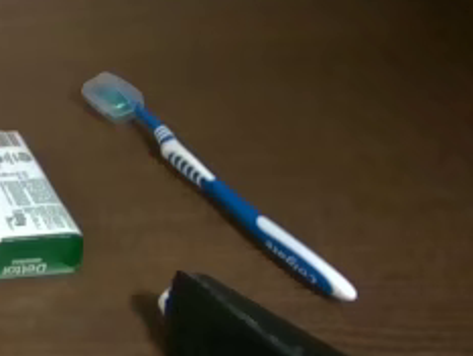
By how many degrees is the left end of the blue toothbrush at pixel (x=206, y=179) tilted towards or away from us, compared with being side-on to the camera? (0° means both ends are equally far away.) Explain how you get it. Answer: Ends: left (x=92, y=75); right (x=345, y=305)
Axis, right to left (right, down, forward): x=-0.59, y=-0.58, z=0.56
Result: 37 degrees away
